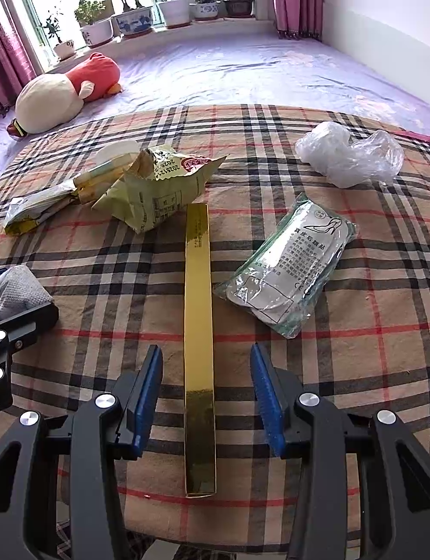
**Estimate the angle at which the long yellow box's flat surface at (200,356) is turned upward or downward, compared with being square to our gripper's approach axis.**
Upward by 43°

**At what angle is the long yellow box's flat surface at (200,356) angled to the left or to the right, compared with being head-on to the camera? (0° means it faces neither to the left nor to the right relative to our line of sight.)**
To the left by 6°

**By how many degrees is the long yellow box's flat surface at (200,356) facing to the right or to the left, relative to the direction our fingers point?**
To the left by 6°

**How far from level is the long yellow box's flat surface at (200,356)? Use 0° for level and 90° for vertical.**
2°

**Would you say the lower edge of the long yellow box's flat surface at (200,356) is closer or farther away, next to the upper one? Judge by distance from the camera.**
Closer

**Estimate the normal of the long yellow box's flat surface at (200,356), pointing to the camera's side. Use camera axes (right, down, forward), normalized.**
(-0.05, -0.48, -0.87)

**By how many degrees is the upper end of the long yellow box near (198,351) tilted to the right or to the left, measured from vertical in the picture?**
To the left by 1°

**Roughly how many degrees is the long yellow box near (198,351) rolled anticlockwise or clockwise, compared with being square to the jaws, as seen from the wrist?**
Anticlockwise by 2°

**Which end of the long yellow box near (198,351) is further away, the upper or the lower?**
The upper end

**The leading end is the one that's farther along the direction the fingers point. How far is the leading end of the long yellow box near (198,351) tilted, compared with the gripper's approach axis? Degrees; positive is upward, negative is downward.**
47

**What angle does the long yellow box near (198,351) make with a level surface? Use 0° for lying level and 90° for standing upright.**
0°

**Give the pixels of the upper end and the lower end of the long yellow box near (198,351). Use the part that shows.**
(197,202) and (202,497)

